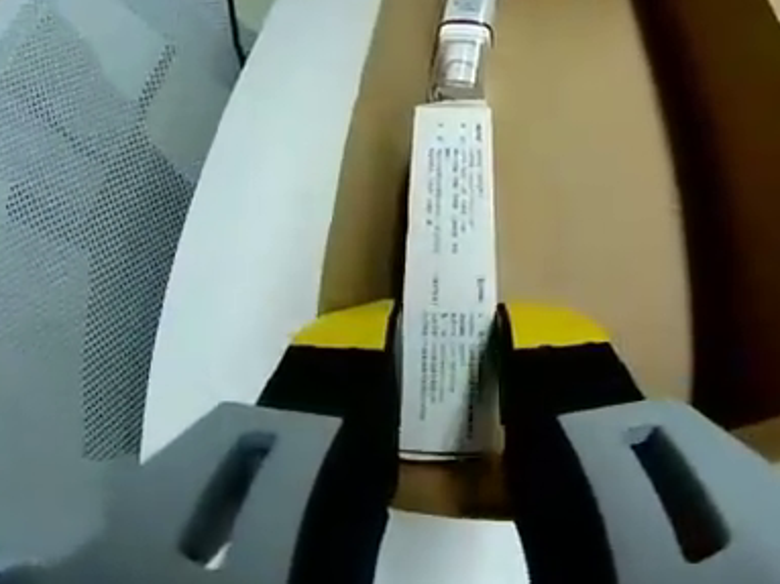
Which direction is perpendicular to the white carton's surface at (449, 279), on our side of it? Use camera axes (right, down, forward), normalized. [-0.14, -0.19, -0.97]
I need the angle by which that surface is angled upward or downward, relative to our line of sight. up by 13°
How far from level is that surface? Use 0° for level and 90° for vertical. 8°
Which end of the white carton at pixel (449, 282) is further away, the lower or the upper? upper
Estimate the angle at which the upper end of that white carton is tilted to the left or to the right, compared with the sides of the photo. right by 1°
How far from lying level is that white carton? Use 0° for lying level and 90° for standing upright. 1°
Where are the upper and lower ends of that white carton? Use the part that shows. (452, 101) and (444, 459)
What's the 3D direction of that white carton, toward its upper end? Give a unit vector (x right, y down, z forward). [0.07, -0.98, 0.19]
